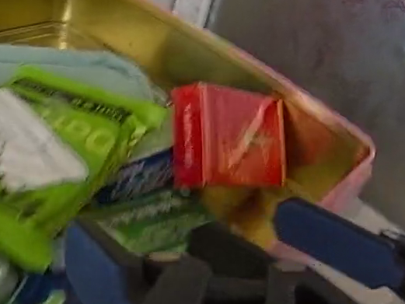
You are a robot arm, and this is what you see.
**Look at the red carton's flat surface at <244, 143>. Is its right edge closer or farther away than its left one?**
Farther away

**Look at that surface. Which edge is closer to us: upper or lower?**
Lower

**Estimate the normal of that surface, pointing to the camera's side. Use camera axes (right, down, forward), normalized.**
[0.72, -0.23, -0.66]

